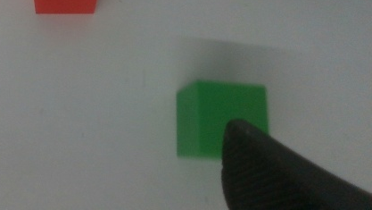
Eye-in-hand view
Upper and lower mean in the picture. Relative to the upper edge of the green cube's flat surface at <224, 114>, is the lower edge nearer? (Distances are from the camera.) Yes
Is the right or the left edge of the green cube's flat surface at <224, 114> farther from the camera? The right edge
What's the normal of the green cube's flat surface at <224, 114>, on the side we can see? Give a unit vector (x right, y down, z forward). (0.27, -0.15, -0.95)
